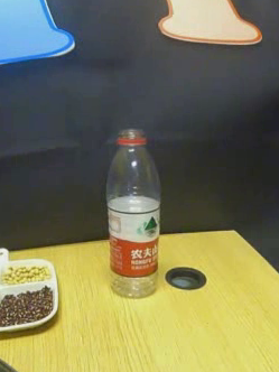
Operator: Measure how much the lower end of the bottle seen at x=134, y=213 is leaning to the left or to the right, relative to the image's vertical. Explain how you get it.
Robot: Ends: lower x=132, y=297; upper x=131, y=129
Result: 1° to the right
